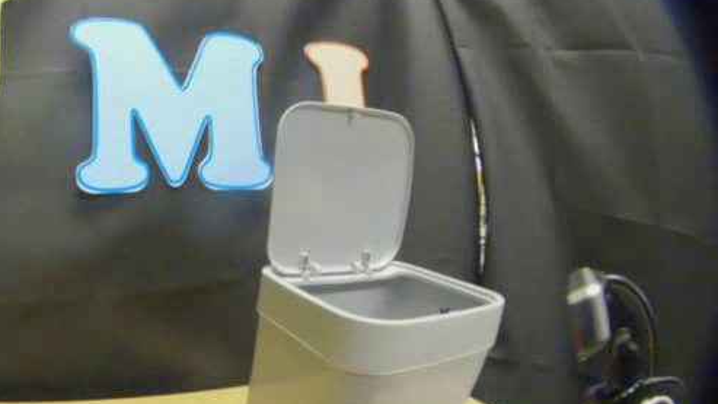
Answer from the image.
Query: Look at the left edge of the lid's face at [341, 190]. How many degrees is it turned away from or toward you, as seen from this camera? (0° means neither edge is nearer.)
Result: 34° toward me
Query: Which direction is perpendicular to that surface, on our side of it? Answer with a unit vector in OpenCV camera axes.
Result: x=0.59, y=0.14, z=-0.80
